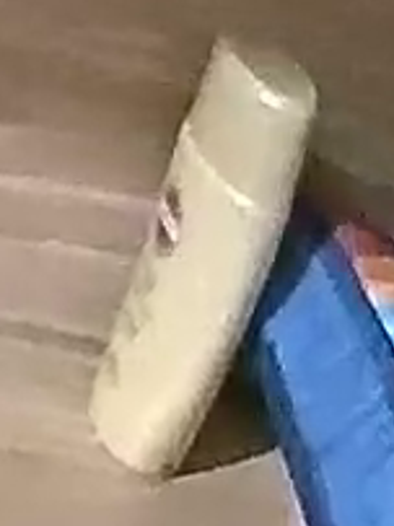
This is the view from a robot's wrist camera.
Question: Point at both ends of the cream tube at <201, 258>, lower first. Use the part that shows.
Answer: <122, 463> and <267, 49>

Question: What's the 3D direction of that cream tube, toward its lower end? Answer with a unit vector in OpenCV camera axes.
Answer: x=-0.34, y=0.84, z=0.43

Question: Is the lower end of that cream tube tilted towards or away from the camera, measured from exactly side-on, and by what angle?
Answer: 25 degrees away

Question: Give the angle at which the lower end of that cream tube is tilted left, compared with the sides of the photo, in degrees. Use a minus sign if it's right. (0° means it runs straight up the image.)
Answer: 19

